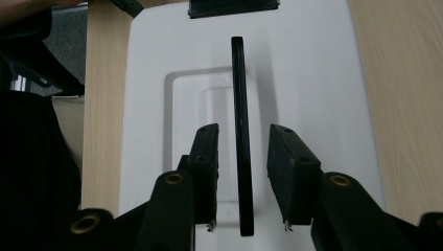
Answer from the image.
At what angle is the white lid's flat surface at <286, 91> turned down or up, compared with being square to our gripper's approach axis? 28 deg up
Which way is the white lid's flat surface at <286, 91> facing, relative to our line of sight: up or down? up
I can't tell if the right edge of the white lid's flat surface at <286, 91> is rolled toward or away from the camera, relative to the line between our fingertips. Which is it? toward the camera
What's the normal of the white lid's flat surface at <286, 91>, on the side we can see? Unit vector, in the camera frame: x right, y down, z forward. (-0.16, -0.18, -0.97)
